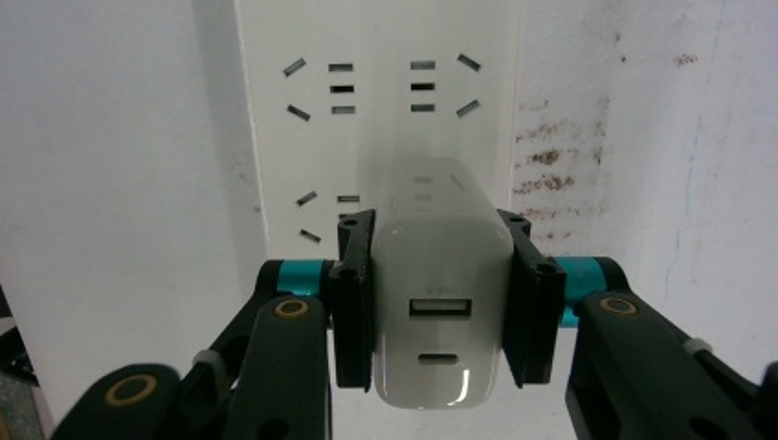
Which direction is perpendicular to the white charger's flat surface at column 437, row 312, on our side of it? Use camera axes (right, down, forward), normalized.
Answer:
x=0.03, y=0.32, z=-0.95
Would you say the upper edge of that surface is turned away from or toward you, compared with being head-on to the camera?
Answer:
toward me
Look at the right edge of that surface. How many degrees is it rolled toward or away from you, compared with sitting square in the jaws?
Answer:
away from me by 1 degree
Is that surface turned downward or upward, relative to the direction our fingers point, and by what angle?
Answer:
downward by 1 degree
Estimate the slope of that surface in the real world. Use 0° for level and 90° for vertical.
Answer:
2 degrees
